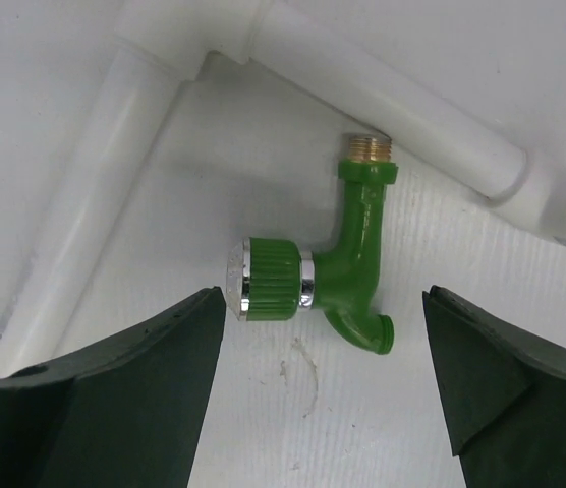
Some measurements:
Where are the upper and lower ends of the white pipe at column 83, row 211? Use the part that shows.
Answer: column 144, row 59 and column 16, row 377
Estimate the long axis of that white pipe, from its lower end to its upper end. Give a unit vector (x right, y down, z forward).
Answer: (0.46, -0.85, -0.27)
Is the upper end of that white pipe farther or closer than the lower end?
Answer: Closer.
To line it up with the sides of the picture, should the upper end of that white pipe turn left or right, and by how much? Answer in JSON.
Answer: {"turn": "left", "degrees": 22}
